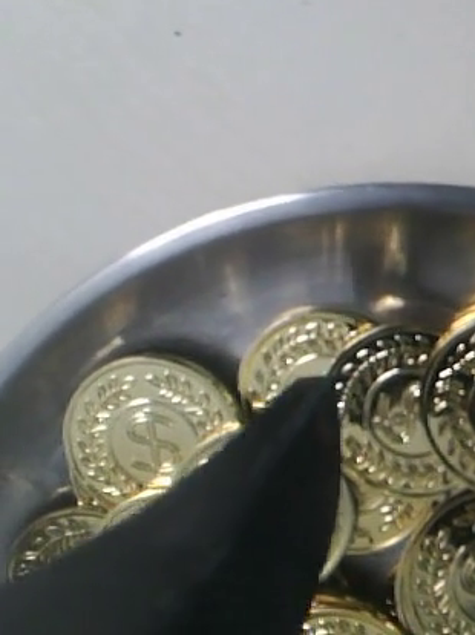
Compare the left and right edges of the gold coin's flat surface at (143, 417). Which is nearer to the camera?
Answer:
the right edge
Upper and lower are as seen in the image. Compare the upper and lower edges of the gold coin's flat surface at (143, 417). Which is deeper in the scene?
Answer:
the lower edge
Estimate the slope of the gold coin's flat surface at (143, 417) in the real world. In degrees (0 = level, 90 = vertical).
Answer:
10 degrees
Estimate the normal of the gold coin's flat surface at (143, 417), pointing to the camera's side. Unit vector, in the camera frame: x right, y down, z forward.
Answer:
[-0.29, 0.27, -0.92]
